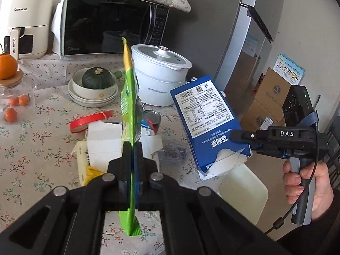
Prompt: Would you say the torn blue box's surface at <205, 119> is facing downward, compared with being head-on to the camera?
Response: nope

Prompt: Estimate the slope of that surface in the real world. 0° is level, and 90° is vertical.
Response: 45°

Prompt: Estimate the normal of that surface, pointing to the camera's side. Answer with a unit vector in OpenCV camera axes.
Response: x=-0.26, y=-0.34, z=-0.90

